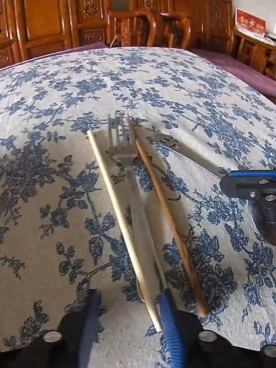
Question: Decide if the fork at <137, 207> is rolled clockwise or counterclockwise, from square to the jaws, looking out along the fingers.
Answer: counterclockwise

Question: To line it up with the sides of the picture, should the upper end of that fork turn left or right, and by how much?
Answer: turn it right by 13 deg

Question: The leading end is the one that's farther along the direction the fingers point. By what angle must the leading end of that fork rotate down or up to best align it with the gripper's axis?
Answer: turn it down by 47 deg

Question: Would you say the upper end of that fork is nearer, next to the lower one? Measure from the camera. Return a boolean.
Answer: false

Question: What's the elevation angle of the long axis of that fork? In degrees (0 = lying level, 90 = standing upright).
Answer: 1 deg

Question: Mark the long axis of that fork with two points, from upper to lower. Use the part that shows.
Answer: <114, 112> and <157, 304>

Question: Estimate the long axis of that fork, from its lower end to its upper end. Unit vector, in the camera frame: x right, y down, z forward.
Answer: (-0.18, -0.73, 0.66)

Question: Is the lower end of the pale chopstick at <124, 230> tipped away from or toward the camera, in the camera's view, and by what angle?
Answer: toward by 37 deg

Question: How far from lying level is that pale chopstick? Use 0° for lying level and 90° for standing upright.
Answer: 0 deg

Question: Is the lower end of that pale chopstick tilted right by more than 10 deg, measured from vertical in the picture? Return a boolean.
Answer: true

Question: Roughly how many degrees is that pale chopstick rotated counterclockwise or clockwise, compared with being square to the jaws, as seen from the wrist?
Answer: counterclockwise by 23 deg

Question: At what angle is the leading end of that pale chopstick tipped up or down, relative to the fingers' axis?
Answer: up by 48 deg

